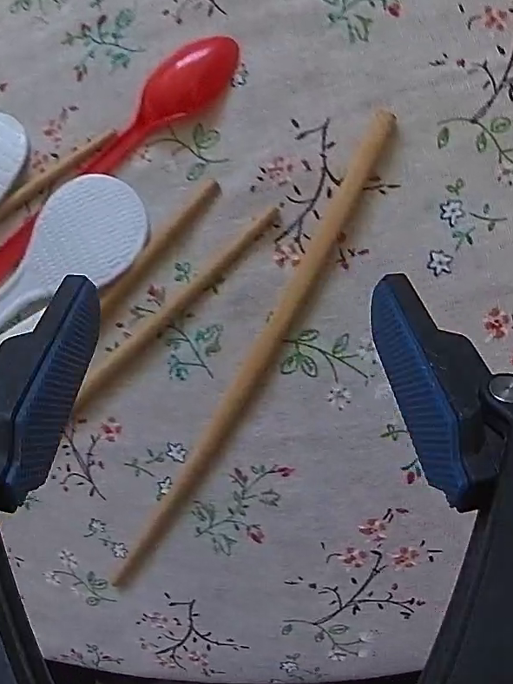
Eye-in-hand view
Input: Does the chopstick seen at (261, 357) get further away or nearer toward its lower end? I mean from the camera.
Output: further away
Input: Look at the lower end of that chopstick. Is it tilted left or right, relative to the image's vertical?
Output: left
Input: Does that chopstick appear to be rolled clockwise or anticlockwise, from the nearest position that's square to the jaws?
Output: clockwise
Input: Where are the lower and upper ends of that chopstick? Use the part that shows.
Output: (117, 587) and (387, 110)
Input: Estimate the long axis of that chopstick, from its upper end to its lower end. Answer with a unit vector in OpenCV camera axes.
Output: [-0.45, 0.84, 0.29]
